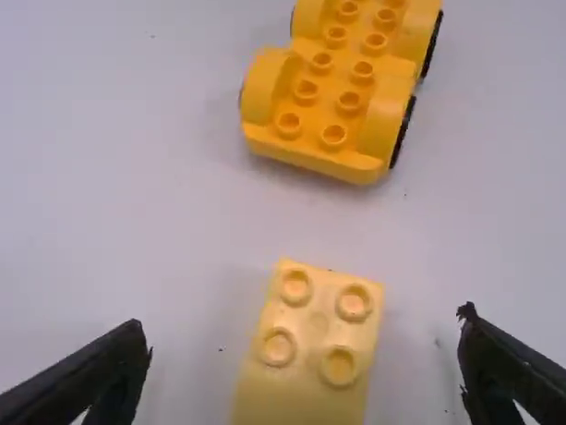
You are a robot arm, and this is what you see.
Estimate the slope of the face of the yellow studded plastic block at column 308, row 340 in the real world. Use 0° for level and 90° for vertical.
3°.
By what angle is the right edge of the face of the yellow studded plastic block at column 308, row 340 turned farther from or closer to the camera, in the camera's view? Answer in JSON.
{"direction": "closer", "degrees": 3}
